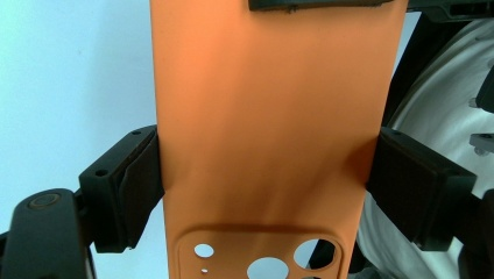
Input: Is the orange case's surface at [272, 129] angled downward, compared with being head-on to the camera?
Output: Yes
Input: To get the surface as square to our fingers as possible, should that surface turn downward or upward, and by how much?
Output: 0°
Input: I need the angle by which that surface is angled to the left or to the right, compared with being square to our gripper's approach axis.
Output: 0°
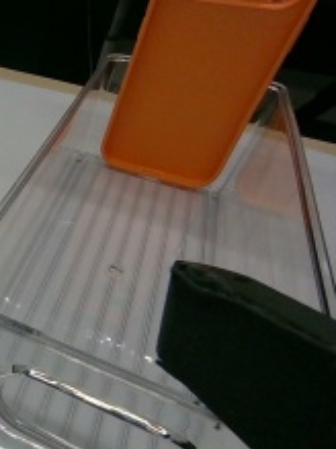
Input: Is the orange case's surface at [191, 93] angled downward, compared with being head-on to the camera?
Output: Yes
